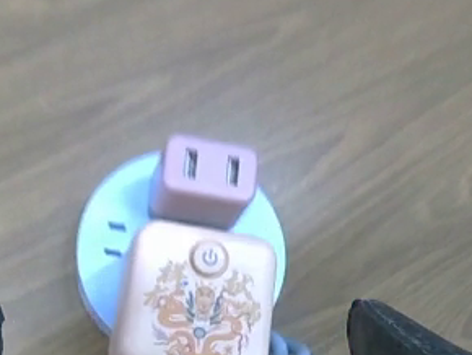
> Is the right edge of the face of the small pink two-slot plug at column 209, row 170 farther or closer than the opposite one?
Farther.
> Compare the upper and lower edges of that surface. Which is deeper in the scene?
Upper.
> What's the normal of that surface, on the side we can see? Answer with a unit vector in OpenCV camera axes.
x=0.24, y=-0.41, z=-0.88
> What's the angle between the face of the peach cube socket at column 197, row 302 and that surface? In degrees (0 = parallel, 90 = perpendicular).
6°.
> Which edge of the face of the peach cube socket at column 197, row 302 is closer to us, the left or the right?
Left.
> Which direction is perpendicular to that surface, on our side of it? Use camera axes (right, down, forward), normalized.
x=0.27, y=-0.32, z=-0.91
